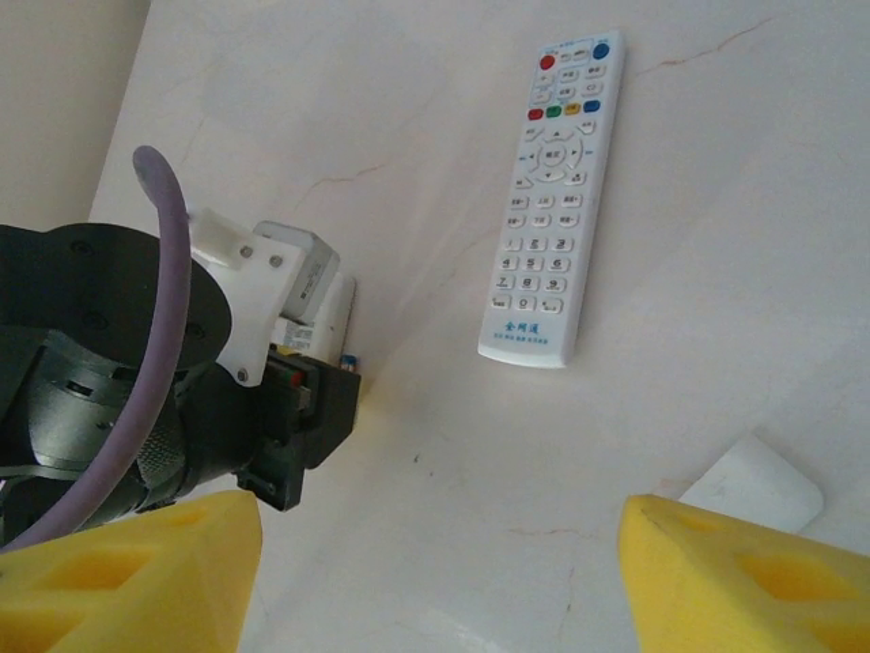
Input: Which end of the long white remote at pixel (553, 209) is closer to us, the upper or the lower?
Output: the lower end
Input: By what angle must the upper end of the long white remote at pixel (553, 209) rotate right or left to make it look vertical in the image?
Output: turn it 11 degrees left
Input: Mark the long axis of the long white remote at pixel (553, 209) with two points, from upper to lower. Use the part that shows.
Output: (587, 28) and (523, 366)
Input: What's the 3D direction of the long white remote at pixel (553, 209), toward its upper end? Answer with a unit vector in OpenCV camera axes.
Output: x=0.21, y=-0.97, z=0.14
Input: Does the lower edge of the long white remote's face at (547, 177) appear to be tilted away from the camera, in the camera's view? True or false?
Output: false
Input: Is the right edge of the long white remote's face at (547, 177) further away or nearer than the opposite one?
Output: nearer
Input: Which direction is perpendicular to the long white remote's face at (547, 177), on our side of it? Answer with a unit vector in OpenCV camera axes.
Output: x=-0.54, y=-0.24, z=-0.80
